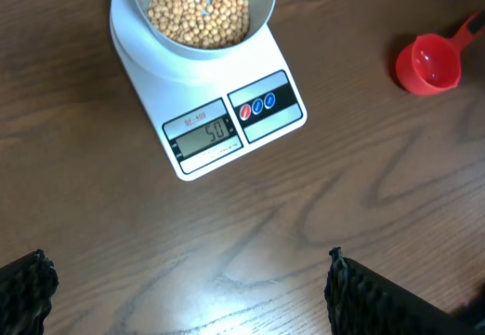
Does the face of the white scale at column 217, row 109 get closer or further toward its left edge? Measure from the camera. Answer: Closer.
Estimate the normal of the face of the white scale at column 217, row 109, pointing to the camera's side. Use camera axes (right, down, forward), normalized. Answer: [0.31, 0.03, -0.95]
